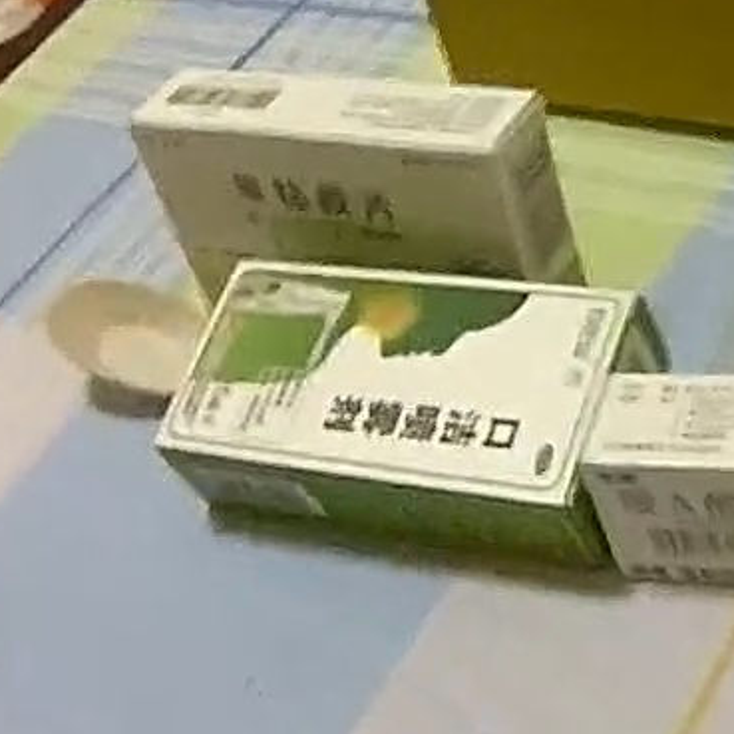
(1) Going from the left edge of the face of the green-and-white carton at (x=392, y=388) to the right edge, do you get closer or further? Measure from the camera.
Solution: closer
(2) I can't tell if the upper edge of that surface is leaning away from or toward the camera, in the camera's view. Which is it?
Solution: away
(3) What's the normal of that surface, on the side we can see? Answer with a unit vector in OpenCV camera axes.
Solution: [-0.41, -0.55, -0.73]
